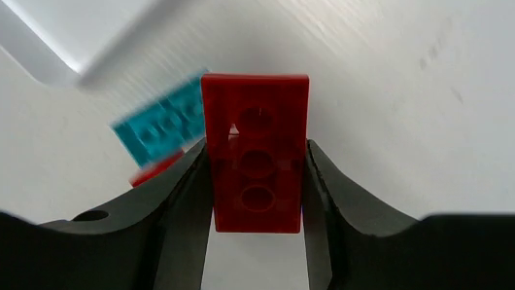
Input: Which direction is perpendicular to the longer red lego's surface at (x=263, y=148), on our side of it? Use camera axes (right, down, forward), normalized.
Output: [0.01, 0.46, -0.89]
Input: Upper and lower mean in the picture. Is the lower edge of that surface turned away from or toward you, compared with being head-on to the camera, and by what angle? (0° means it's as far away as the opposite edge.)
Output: Away by 28°.
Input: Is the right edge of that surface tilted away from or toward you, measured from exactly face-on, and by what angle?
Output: Away by 2°.
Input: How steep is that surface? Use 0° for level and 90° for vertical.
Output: 7°.
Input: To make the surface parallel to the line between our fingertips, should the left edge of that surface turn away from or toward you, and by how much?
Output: Turn it away from me by 3°.
